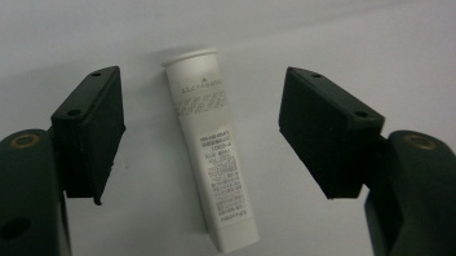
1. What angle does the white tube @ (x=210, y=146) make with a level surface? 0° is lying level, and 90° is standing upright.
2 degrees
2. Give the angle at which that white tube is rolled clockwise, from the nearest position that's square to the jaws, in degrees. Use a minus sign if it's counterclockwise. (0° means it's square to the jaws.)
-14
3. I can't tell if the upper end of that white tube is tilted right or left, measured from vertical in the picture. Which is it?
left
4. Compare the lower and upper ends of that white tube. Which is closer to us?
the upper end
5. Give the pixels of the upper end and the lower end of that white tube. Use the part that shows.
(x=188, y=53) and (x=236, y=250)
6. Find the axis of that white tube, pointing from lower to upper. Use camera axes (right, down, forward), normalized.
x=-0.23, y=-0.96, z=-0.14
